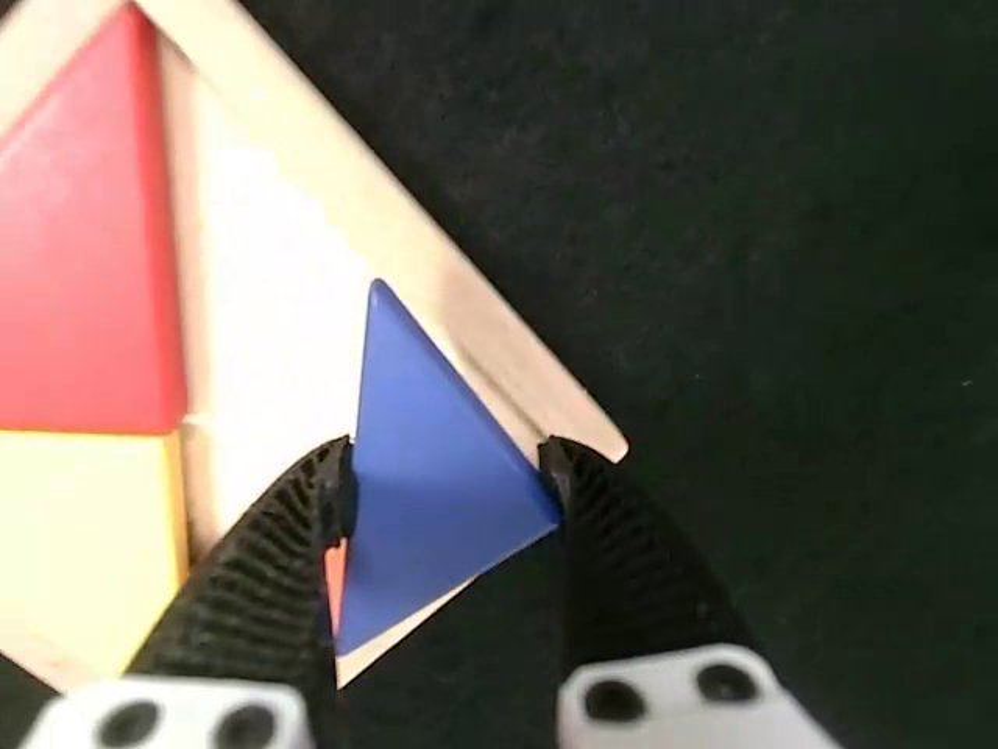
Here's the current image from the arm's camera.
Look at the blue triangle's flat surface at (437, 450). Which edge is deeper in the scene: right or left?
left
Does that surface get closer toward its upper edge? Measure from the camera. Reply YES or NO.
YES
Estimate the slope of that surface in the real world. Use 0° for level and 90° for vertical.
13°
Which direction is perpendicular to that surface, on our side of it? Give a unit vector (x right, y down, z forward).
(-0.09, 0.19, -0.98)
